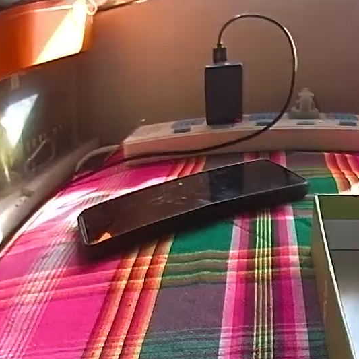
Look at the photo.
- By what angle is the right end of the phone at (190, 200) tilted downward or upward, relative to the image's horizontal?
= 17° up
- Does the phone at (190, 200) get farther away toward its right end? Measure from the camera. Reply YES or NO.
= YES
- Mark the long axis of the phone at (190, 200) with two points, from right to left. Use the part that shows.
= (305, 173) and (79, 240)
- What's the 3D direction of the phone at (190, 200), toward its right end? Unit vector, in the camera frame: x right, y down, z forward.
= (0.94, -0.23, 0.26)
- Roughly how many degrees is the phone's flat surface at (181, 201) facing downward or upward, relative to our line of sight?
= 68° up
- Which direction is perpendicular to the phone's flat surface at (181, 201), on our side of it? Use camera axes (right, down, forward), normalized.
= (-0.14, -0.93, -0.33)
